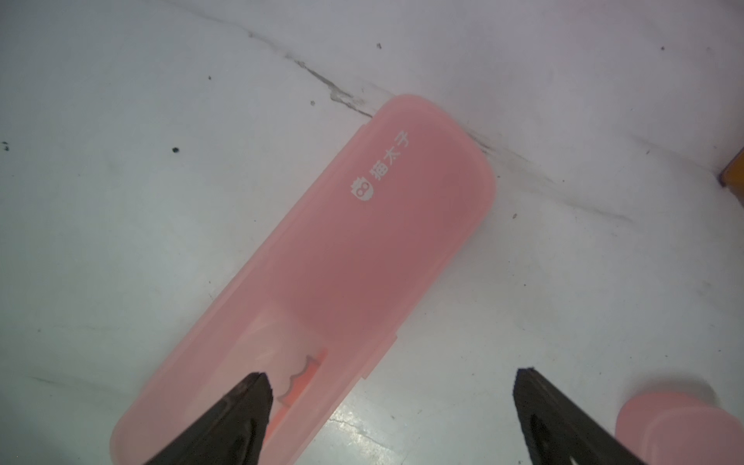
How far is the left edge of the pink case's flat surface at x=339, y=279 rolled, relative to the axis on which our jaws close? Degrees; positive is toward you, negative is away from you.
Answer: 7
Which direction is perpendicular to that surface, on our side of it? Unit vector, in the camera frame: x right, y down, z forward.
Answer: (0.08, -0.01, -1.00)
